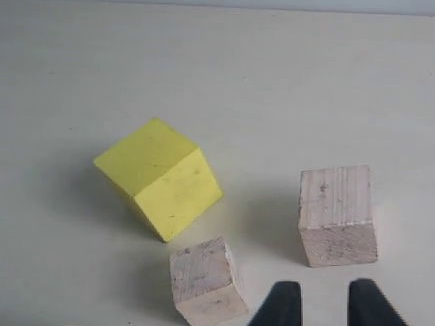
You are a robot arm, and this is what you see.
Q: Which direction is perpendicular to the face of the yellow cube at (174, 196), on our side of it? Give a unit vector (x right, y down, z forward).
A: x=0.58, y=0.45, z=-0.68
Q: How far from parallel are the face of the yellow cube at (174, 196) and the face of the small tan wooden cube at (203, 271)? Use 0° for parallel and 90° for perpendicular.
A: 89°
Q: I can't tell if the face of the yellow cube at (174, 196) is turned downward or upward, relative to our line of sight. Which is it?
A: Down
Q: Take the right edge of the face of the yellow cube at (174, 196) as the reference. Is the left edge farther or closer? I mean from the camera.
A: Closer
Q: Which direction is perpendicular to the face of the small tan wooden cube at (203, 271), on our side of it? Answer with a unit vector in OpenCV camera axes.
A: x=-0.32, y=-0.65, z=-0.68
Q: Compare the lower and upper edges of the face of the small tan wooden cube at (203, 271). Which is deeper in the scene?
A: Upper
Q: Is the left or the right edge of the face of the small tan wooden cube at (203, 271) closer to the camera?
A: Right
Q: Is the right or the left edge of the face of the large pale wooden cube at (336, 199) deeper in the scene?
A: Left
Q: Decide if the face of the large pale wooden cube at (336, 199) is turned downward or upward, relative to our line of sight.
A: Up
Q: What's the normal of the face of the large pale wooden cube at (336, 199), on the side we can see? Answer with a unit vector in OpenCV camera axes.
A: x=-0.33, y=-0.65, z=-0.69
